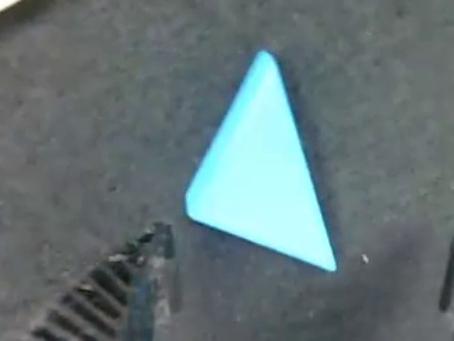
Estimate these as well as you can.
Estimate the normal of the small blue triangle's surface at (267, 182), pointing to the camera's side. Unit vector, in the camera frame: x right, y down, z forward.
x=0.10, y=0.39, z=-0.92

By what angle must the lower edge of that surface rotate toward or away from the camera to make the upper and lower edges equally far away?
Turn it 24° toward the camera.

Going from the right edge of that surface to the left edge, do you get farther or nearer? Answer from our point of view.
Nearer.

